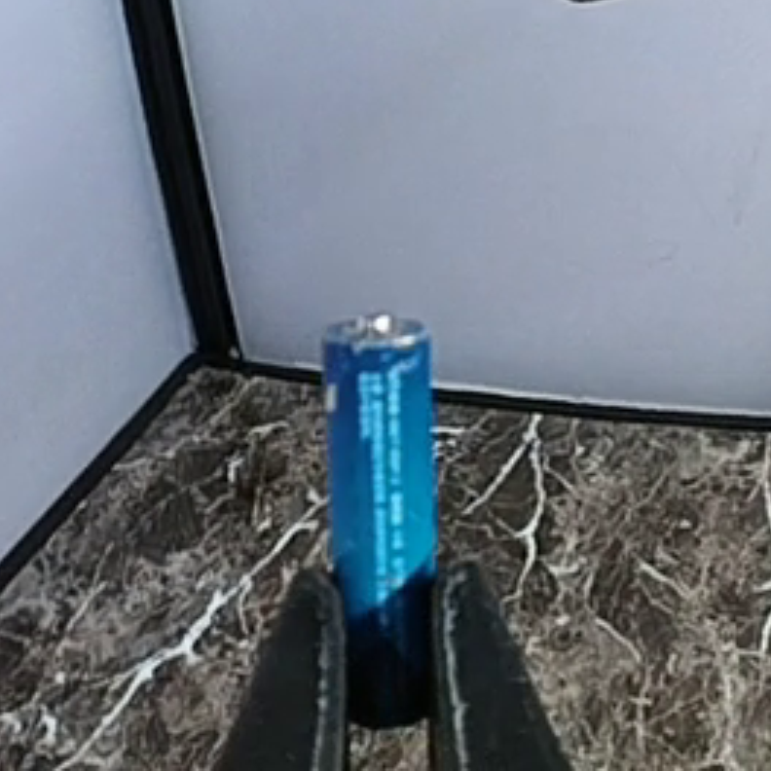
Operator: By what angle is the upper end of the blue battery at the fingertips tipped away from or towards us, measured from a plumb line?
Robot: 28 degrees away
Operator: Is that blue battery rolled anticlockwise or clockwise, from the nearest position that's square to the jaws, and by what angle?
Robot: 1 degree clockwise
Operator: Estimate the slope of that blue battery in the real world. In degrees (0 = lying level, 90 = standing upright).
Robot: 61 degrees
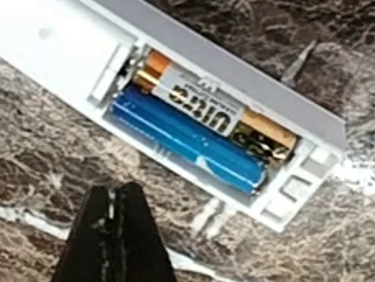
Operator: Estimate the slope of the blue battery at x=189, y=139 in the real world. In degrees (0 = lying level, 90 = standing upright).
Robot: 1 degree
